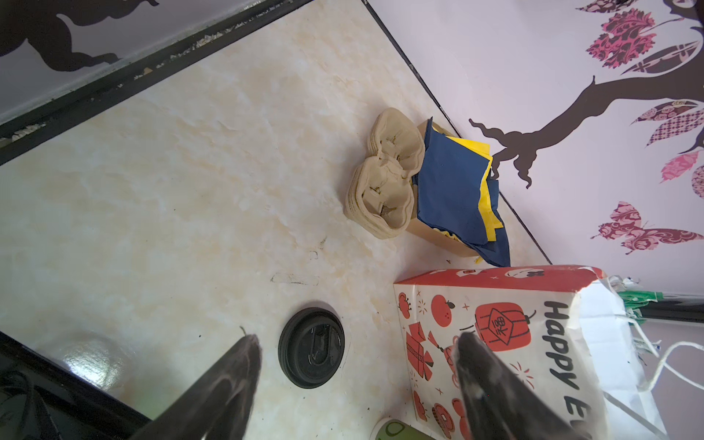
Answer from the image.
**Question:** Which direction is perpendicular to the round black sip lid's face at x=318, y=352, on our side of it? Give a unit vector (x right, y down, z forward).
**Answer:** x=0.54, y=-0.15, z=-0.83

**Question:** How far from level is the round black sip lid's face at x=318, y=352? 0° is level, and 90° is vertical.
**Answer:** 3°.

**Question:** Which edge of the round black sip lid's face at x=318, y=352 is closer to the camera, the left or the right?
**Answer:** Left.

